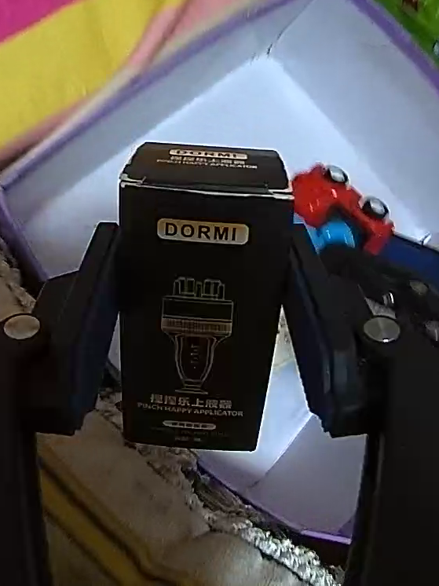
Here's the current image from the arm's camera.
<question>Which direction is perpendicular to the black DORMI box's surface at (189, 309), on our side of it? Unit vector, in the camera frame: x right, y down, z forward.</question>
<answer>[-0.04, 0.47, -0.88]</answer>
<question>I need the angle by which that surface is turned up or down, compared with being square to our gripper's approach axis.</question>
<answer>9 deg up</answer>
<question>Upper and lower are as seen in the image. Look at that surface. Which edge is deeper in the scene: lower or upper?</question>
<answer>lower</answer>
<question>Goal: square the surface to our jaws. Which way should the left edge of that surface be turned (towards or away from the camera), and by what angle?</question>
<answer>turn it 6 deg towards the camera</answer>
